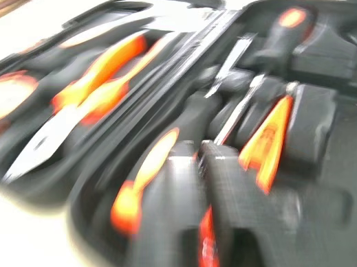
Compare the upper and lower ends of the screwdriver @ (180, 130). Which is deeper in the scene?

Upper

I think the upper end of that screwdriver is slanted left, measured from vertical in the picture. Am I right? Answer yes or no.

No

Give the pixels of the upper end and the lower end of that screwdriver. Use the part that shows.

(254, 35) and (107, 222)

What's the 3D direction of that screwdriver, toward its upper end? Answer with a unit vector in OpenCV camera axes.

(0.49, -0.63, 0.60)

